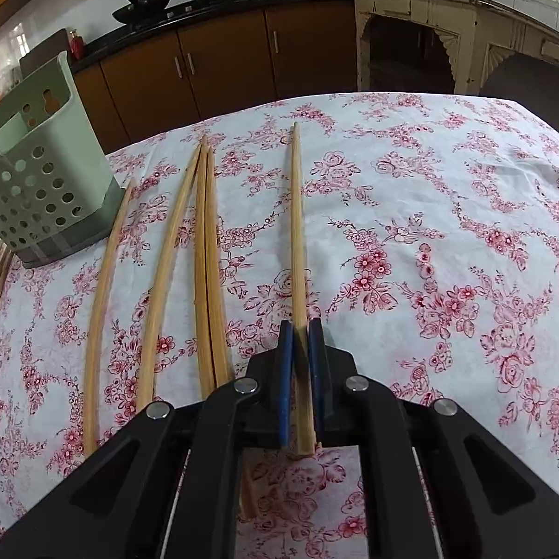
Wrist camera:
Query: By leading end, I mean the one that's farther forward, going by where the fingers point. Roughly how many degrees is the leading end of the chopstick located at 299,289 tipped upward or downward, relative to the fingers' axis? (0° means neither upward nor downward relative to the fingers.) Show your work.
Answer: Ends: upper 294,122; lower 305,455
Axis, lower to upper (right, down, forward): (0.01, -0.83, 0.56)
Fingers: (0.07, -0.33, 0.94)
Result: 37° upward
